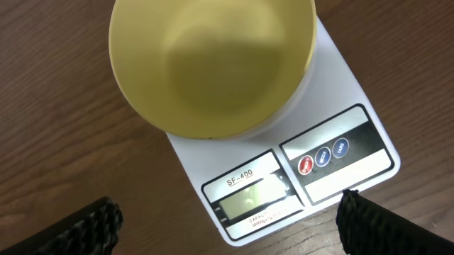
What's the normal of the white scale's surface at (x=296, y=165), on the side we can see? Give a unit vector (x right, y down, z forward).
(-0.15, 0.08, -0.98)
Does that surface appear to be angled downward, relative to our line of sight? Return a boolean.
true
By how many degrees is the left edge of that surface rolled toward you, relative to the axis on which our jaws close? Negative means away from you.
-8
